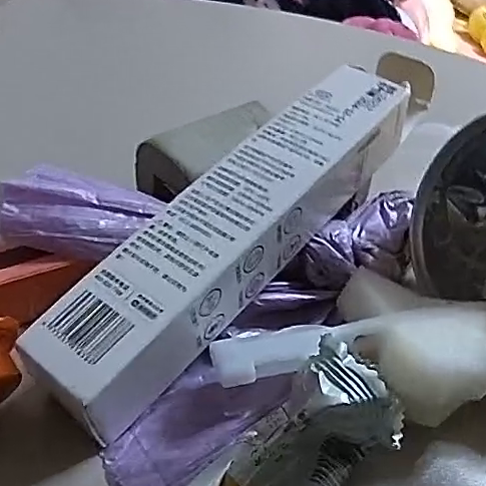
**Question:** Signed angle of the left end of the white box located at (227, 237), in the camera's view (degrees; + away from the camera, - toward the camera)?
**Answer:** -31

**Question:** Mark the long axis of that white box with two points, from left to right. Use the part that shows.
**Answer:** (58, 401) and (398, 79)

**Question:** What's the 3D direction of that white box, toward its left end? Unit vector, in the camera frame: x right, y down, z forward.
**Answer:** [-0.64, 0.62, -0.46]

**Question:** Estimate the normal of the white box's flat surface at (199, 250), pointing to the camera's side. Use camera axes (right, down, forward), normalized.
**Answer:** [-0.04, -0.63, -0.78]

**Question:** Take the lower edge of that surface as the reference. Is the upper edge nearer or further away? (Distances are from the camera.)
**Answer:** further away

